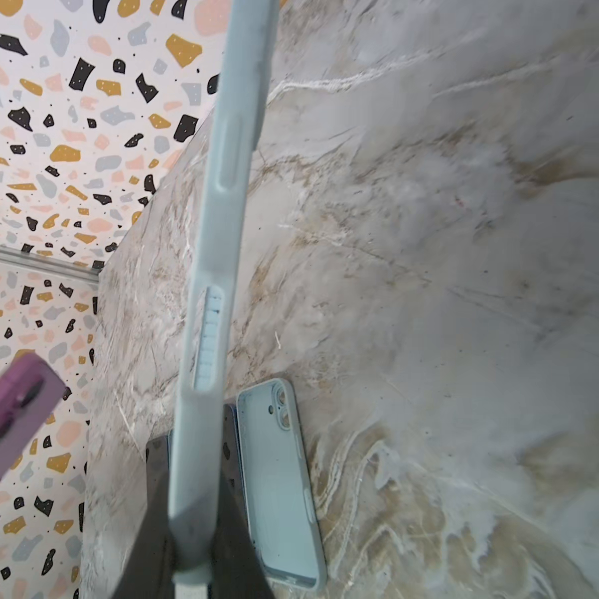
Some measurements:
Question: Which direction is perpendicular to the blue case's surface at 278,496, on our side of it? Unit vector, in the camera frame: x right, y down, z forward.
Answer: [-0.65, -0.18, -0.73]

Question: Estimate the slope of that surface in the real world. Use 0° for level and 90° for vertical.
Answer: 1°.

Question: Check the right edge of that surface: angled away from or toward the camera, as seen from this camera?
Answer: Toward the camera.

